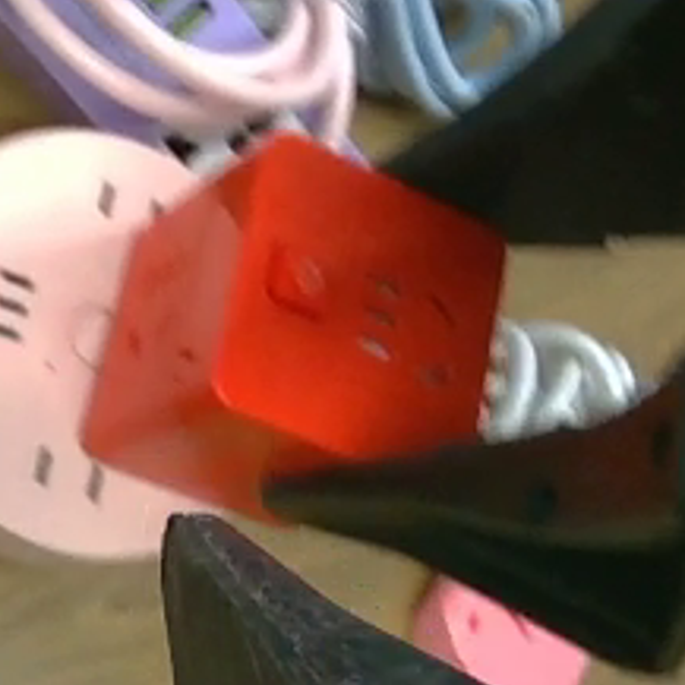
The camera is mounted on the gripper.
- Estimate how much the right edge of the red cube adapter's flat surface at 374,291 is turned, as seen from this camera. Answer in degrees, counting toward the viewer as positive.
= -38
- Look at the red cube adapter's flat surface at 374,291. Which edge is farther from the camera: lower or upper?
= Upper.
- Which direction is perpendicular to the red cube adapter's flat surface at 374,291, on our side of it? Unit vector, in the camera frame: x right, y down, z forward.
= [0.57, -0.24, -0.79]
